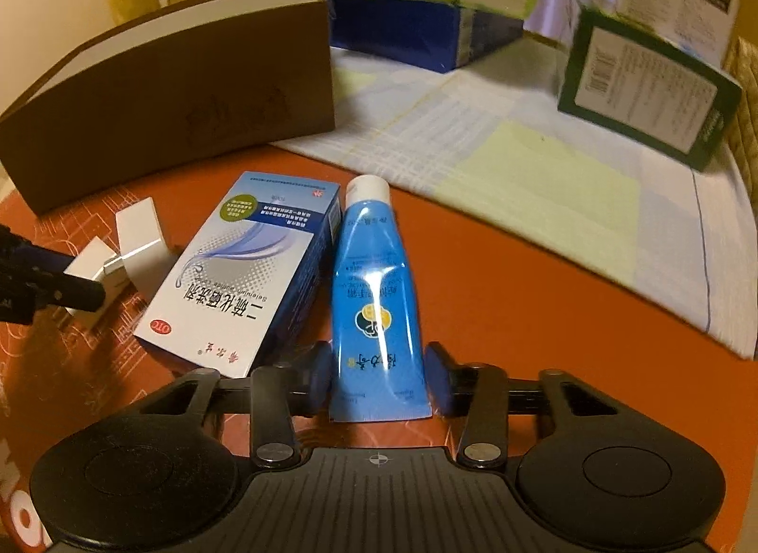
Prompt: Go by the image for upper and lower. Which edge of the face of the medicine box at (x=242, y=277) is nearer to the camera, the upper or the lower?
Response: lower

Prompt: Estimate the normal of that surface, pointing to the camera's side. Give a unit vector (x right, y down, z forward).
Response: [0.01, -0.59, -0.81]

